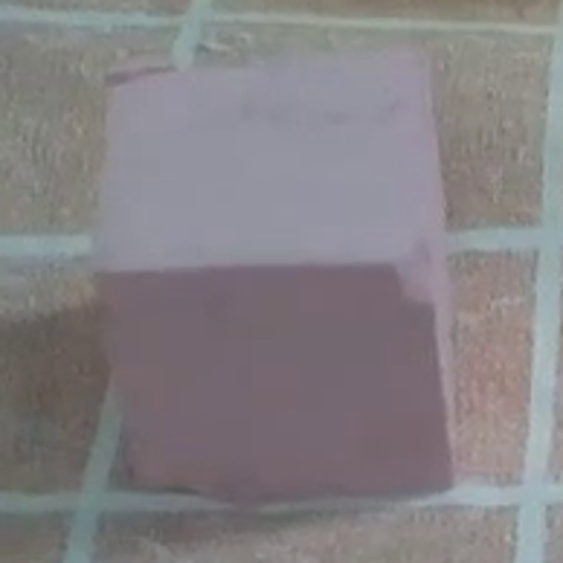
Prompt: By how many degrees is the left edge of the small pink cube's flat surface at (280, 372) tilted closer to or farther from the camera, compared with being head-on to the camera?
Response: Farther by 7°

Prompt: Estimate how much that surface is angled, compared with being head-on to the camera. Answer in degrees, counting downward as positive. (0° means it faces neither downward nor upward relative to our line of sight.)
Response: 46

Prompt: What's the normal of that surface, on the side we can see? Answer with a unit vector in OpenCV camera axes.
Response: (-0.09, 0.69, -0.72)

